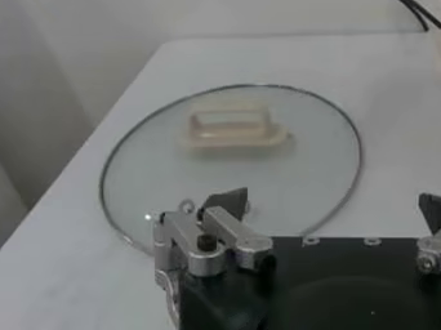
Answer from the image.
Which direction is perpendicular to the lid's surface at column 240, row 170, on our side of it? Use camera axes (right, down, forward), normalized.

[-0.17, -0.74, -0.65]

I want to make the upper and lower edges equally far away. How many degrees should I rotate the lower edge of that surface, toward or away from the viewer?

turn it away from the viewer by 48 degrees

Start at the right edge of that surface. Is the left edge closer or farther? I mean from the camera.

farther

